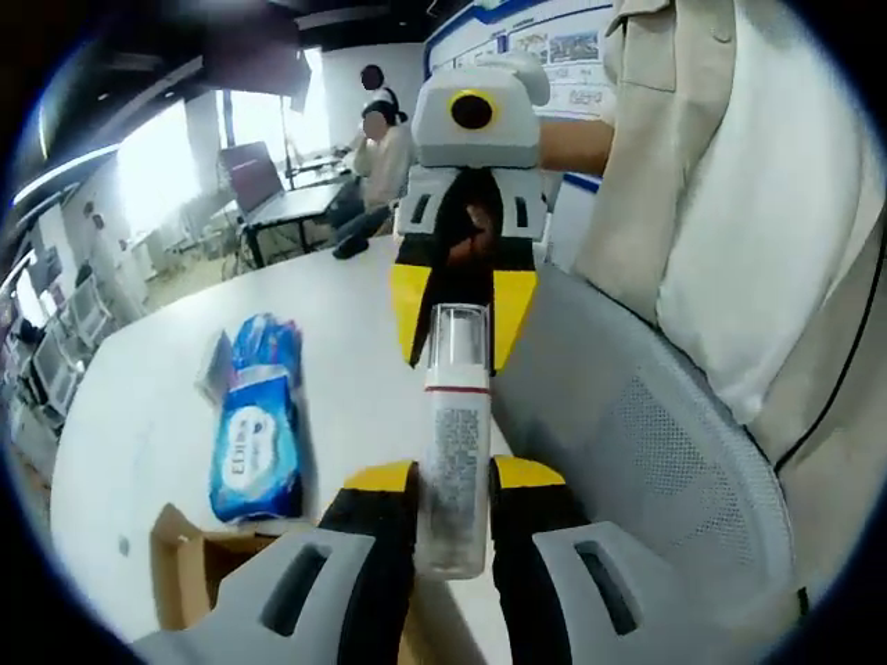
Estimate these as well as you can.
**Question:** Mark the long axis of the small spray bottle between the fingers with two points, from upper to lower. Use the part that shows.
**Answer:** (462, 304) and (449, 578)

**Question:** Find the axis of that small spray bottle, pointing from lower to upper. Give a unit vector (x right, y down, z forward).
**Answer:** x=0.07, y=-0.88, z=0.46

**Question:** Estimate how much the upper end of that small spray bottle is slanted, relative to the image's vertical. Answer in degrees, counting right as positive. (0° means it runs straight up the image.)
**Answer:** 3

